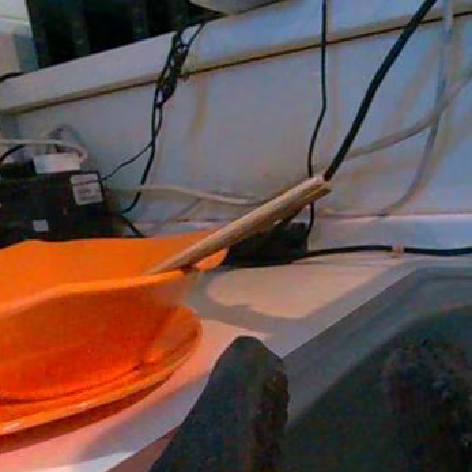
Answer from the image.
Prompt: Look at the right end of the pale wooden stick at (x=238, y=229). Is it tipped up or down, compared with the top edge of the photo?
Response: Up.

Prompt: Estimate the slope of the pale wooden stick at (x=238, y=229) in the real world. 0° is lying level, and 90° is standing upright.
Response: 22 degrees.

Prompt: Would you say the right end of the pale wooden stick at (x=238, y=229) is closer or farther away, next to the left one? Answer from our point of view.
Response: Closer.

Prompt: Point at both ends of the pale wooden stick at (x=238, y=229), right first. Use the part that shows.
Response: (x=326, y=182) and (x=149, y=278)

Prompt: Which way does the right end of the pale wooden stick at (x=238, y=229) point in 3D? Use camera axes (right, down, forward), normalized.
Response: [0.82, -0.44, -0.36]

